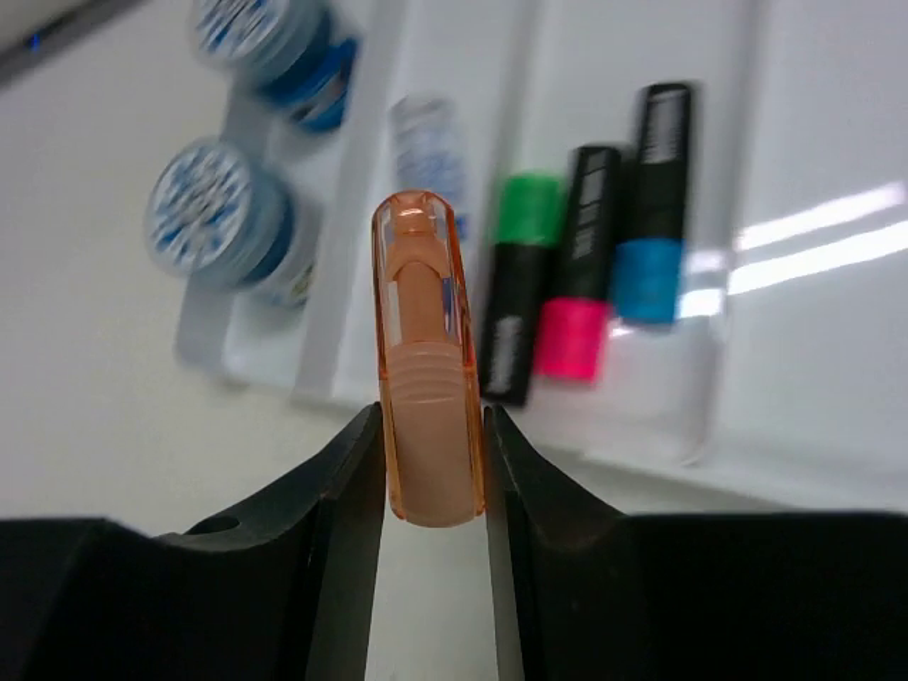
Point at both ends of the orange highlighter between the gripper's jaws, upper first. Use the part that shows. x=413, y=190 and x=437, y=527
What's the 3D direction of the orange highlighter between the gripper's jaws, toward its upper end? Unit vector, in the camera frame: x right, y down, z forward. x=-0.08, y=-0.99, z=0.09
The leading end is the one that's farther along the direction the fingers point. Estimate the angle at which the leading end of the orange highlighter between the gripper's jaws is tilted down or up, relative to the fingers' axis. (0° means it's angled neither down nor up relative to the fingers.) 35 degrees up
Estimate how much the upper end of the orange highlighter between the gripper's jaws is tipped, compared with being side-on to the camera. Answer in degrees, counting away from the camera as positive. 4
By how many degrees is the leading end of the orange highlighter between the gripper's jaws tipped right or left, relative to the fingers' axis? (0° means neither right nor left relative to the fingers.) 5 degrees left
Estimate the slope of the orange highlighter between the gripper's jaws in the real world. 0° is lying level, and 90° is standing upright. 5 degrees
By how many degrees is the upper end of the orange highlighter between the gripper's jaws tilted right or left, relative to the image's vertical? 4 degrees left
